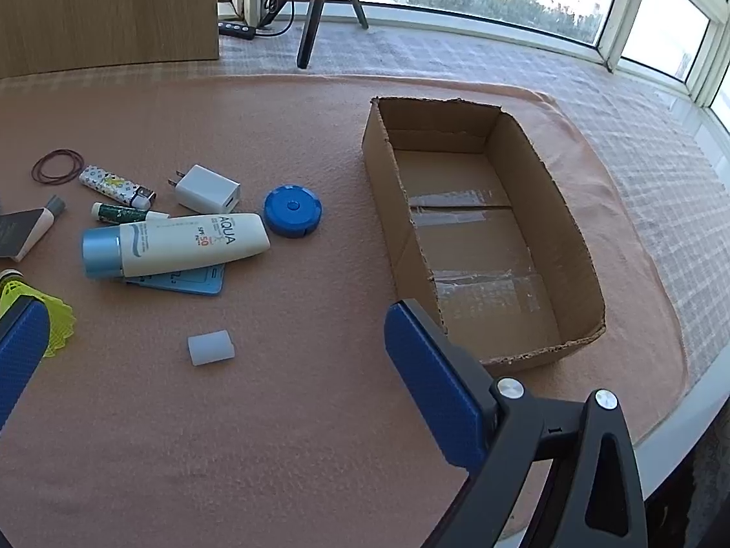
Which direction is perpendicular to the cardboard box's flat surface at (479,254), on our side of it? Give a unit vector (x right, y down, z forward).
x=0.25, y=-0.49, z=-0.83
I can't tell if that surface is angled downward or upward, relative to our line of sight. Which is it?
Upward
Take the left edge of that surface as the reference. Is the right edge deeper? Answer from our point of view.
Yes
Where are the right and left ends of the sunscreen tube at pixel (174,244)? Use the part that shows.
(267,228) and (82,258)
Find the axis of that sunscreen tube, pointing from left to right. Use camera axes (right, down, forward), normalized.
x=0.81, y=-0.22, z=0.54
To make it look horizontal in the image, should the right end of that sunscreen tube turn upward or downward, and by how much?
Turn it 9 deg downward
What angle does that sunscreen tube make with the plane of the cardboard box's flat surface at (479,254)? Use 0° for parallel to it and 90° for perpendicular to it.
8 deg
